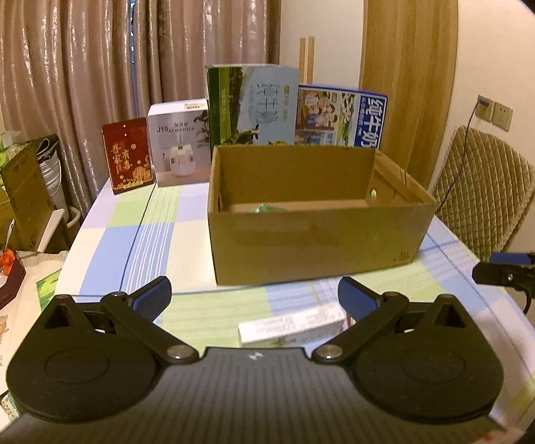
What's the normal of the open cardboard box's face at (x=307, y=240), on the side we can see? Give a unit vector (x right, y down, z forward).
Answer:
[0.14, 0.61, -0.78]
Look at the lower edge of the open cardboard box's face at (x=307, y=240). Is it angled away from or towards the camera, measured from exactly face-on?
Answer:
away
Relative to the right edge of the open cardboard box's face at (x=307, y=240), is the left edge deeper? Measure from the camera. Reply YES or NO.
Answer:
NO
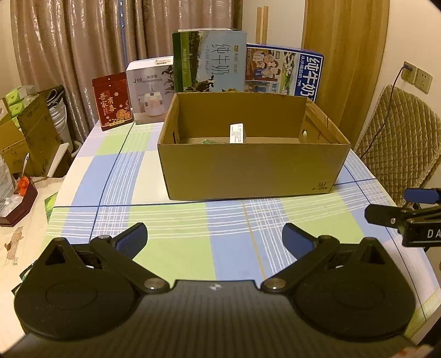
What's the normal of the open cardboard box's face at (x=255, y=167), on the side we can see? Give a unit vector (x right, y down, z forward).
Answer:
[0.06, 0.71, -0.70]
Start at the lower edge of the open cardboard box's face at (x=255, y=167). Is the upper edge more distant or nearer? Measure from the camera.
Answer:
nearer
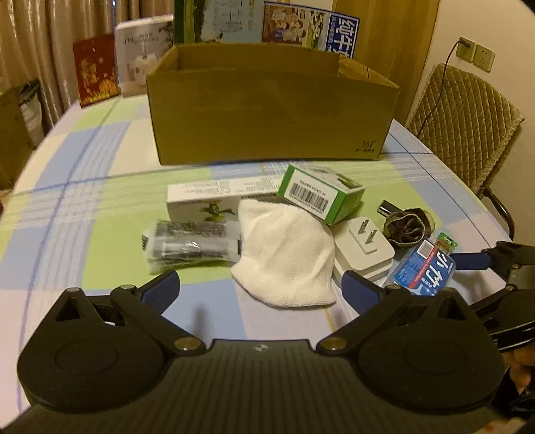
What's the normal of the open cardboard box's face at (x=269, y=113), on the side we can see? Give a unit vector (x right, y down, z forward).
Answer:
[0.18, 0.75, -0.63]
